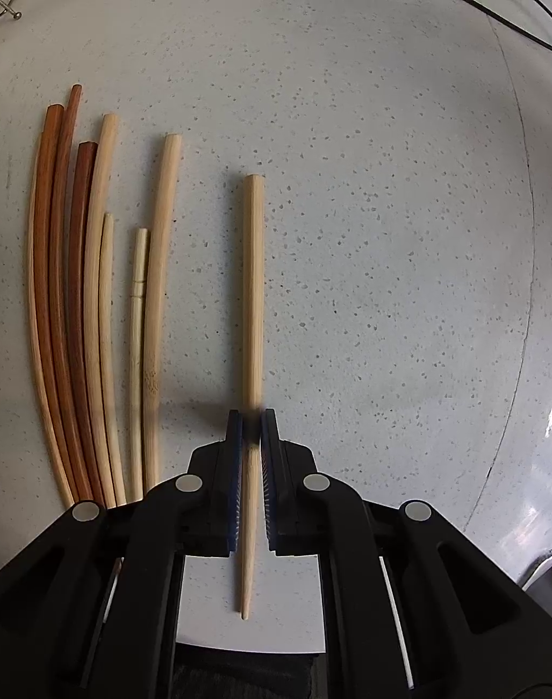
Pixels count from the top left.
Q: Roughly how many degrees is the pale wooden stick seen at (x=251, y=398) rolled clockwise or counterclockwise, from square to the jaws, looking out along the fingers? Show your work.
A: Ends: upper (x=255, y=174); lower (x=246, y=619)
Axis, lower to upper (right, down, forward): (0.03, -0.97, -0.23)
Fingers: (-0.08, -0.28, 0.96)
Result: 1° clockwise
